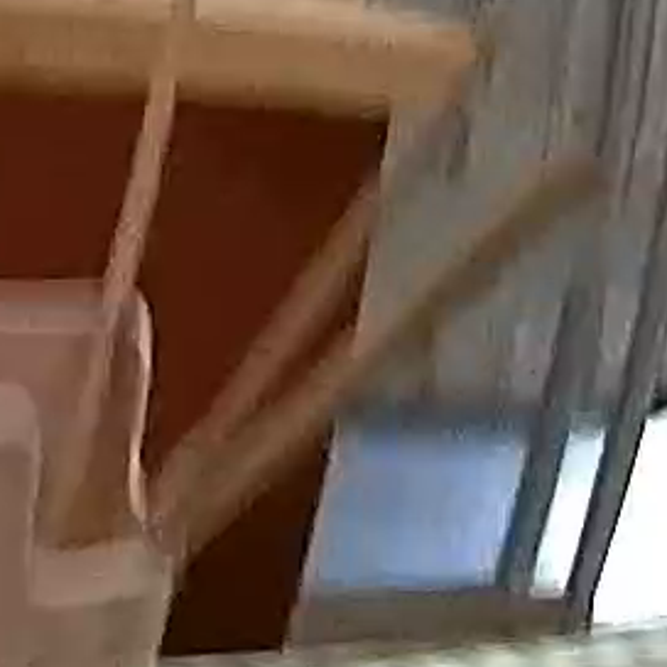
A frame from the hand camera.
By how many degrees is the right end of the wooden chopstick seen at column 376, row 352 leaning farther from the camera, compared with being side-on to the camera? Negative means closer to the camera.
-10
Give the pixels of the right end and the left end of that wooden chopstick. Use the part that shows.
column 588, row 154 and column 154, row 542
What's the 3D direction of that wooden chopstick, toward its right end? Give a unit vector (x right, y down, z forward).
(0.74, -0.64, -0.18)
